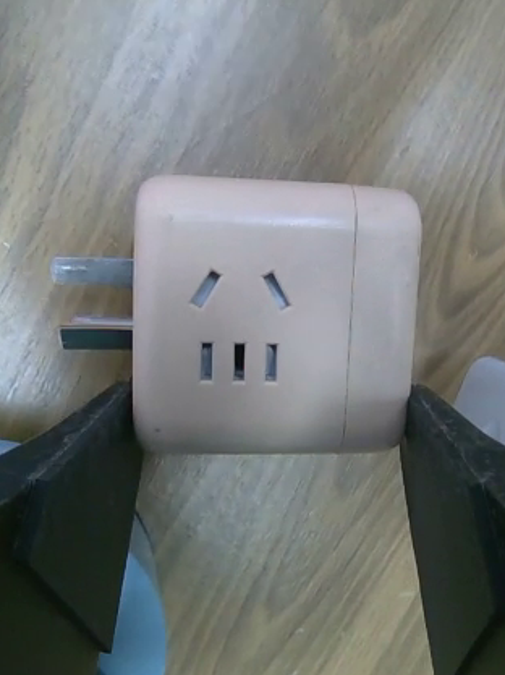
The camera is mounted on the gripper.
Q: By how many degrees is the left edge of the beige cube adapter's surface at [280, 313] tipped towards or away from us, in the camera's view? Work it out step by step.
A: Normal (right, down, forward): [0.06, 0.15, -0.99]
Result: towards us by 6°
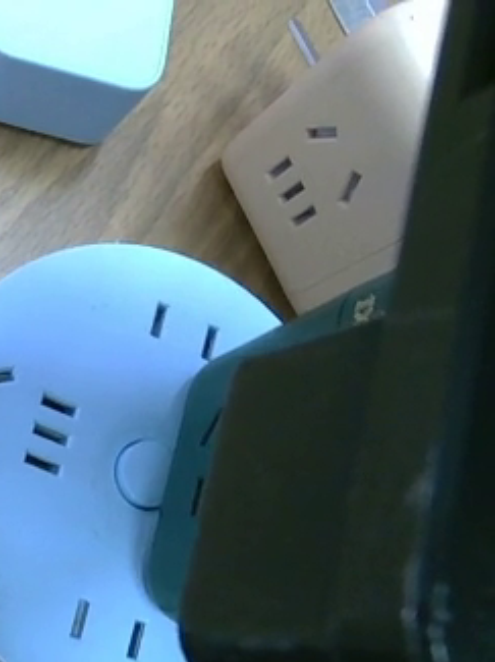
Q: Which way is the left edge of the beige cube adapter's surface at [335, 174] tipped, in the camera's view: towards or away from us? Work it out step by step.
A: Normal (right, down, forward): [-0.70, 0.28, -0.66]
Result: away from us
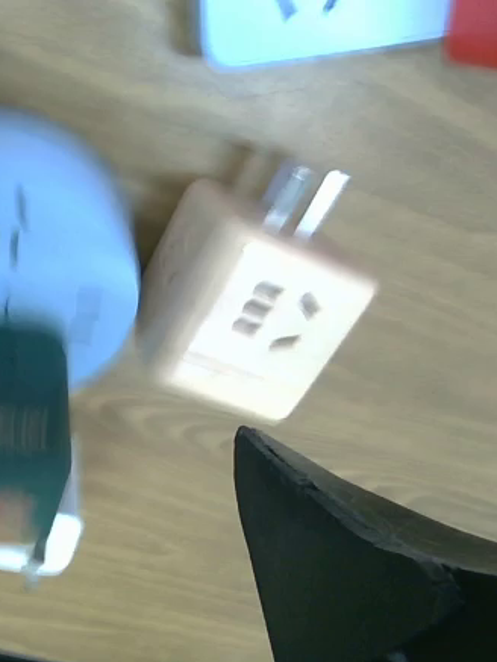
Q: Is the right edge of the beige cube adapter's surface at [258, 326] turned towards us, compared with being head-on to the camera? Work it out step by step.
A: Normal (right, down, forward): [0.27, 0.46, -0.84]
Result: nope
